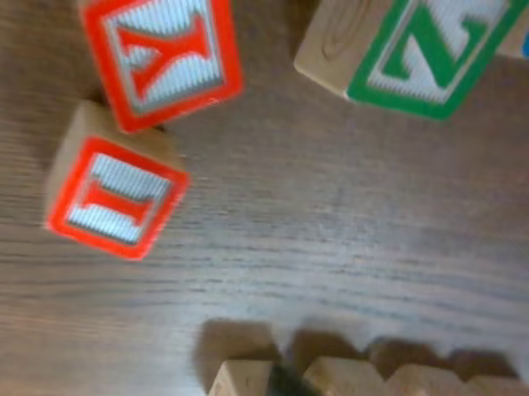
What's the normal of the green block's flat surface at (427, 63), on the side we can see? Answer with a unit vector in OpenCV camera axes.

x=0.34, y=0.50, z=-0.80

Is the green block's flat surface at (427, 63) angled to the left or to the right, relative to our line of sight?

to the right

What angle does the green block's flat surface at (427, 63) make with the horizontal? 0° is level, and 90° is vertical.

1°

